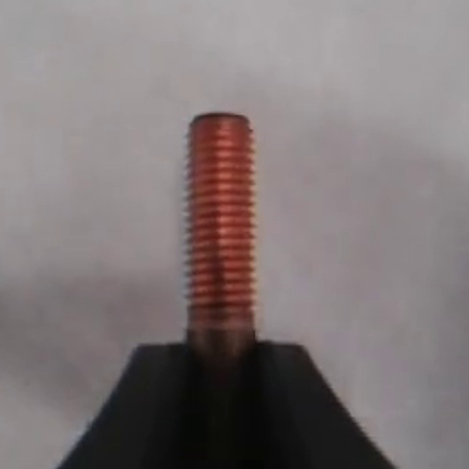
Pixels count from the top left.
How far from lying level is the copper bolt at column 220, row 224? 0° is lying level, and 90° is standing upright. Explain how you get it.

Ends: upper column 223, row 114; lower column 217, row 336
Axis, lower to upper (right, down, forward): [0.03, -0.99, 0.11]
Up: [-0.14, 0.18, -0.97]
Result: 17 degrees

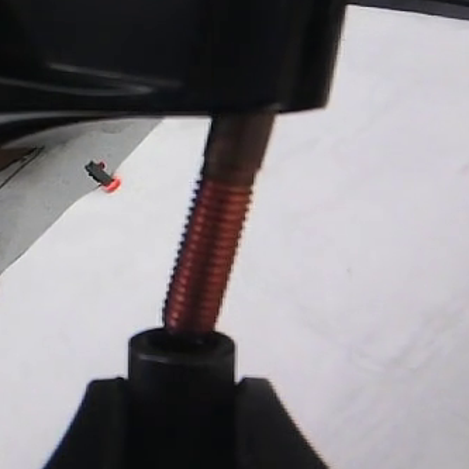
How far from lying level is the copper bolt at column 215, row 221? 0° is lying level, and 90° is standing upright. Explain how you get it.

Ends: lower column 183, row 336; upper column 247, row 106
Axis, upper to lower (right, down, forward): [-0.27, 0.94, 0.22]
Up: [-0.43, -0.62, -0.66]
Result: 38 degrees

